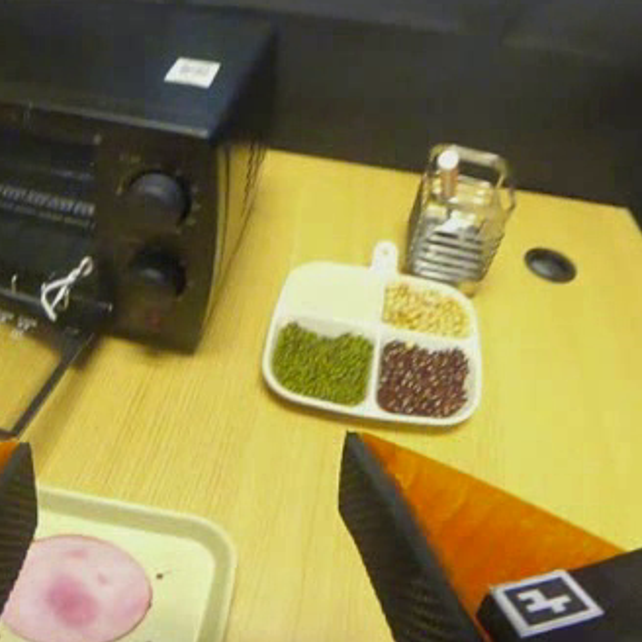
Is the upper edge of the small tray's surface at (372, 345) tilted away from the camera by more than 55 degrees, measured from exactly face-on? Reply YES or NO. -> NO
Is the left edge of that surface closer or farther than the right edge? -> Closer
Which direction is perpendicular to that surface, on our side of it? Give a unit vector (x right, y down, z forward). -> (0.18, -0.67, -0.72)
